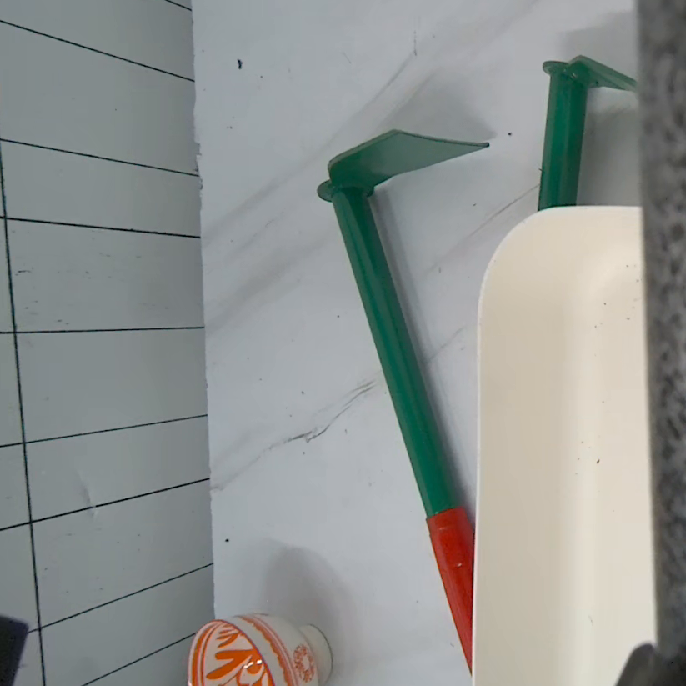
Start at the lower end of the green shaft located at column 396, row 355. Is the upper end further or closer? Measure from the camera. Further.
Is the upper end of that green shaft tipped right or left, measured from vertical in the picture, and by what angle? 17° left.
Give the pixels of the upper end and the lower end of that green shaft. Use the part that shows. column 346, row 185 and column 443, row 512
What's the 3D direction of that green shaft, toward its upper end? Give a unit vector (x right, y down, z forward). [-0.24, -0.93, 0.27]
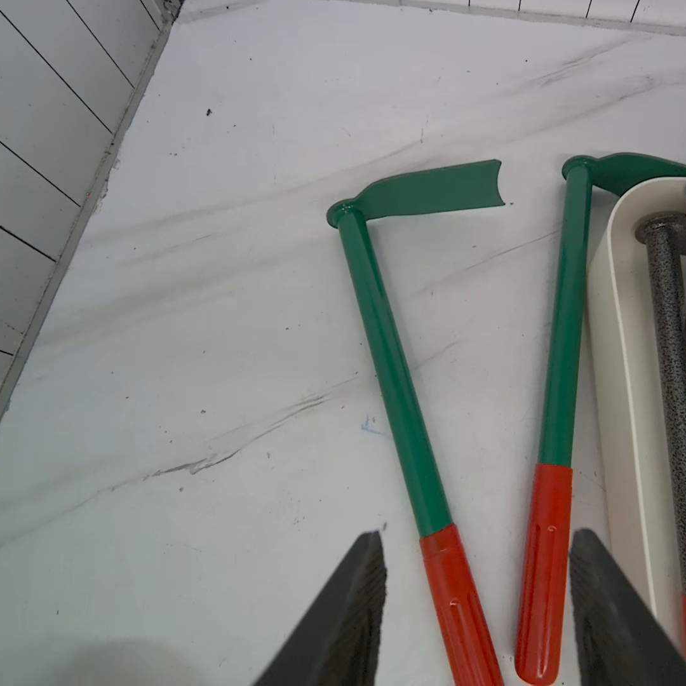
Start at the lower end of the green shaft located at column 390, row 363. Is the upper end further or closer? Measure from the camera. Further.
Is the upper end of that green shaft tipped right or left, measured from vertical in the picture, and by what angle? 15° left.
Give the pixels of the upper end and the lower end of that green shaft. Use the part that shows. column 346, row 204 and column 437, row 531
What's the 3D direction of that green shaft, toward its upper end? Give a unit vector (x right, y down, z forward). [-0.24, -0.91, 0.33]
